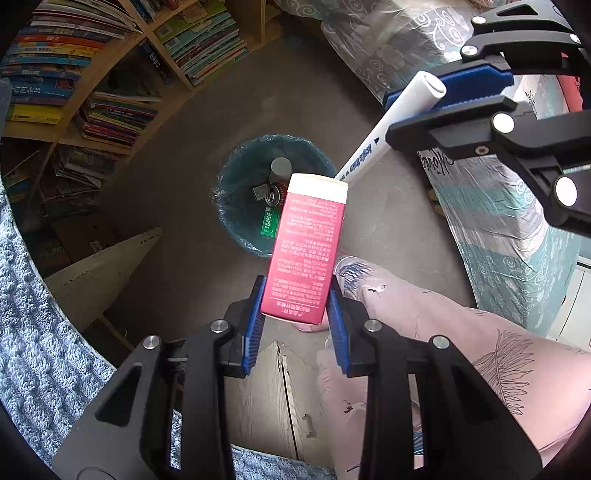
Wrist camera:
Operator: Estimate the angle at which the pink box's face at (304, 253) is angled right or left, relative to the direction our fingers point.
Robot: right by 1°
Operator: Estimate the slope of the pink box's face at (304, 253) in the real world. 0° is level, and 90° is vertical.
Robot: 22°
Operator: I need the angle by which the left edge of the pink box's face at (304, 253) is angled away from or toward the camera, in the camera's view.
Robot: toward by 4°
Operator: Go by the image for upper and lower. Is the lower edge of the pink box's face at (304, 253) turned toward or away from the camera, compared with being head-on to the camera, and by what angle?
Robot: toward by 7°
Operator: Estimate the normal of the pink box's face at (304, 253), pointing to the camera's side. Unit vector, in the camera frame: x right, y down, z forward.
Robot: [0.02, -0.17, -0.98]
